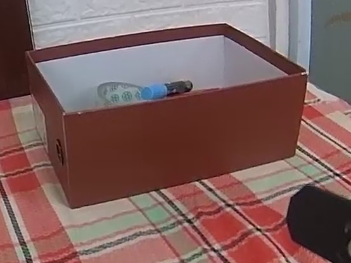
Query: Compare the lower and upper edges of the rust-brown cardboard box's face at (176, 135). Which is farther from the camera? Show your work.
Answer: Normal (right, down, forward): (0.43, 0.49, -0.76)
Result: Lower.
